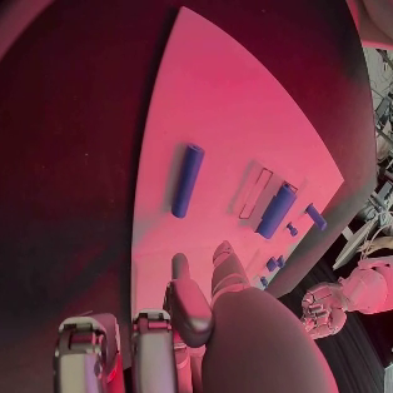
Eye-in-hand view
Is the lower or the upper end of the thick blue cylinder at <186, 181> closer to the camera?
Upper
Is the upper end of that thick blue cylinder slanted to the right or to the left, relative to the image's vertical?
Right
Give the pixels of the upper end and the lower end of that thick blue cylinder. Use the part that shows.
<196, 145> and <177, 217>
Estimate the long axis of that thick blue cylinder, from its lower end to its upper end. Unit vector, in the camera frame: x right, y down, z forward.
x=0.32, y=-0.87, z=-0.36
